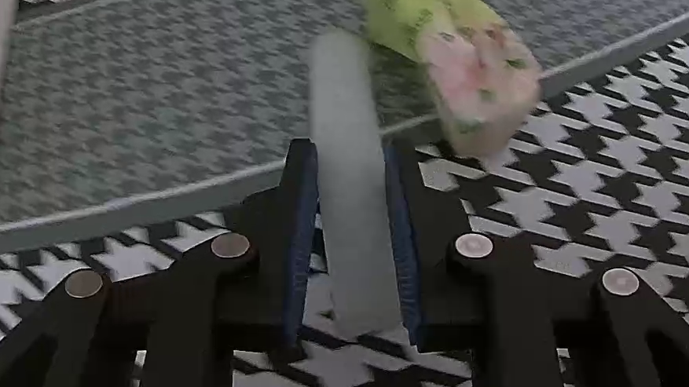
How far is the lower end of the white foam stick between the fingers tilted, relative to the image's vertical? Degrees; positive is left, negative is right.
-6

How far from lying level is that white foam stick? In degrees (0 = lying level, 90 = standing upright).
9 degrees.

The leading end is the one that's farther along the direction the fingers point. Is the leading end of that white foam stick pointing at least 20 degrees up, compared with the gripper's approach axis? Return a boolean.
True

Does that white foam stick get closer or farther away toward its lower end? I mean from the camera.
Closer.

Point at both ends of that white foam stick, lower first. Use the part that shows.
(368, 335) and (338, 28)

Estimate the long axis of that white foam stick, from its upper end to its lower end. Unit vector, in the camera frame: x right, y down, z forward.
x=0.08, y=0.96, z=-0.28

